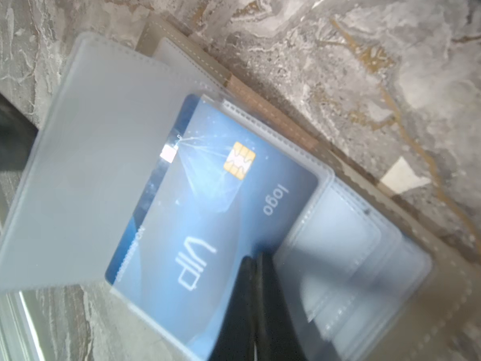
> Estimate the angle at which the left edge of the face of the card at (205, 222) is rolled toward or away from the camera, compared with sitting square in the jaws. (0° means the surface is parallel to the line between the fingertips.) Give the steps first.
Normal (right, down, forward): (-0.33, 0.24, -0.91)
Line between the fingertips: (1.00, 0.00, -0.04)
Result: away from the camera by 17°
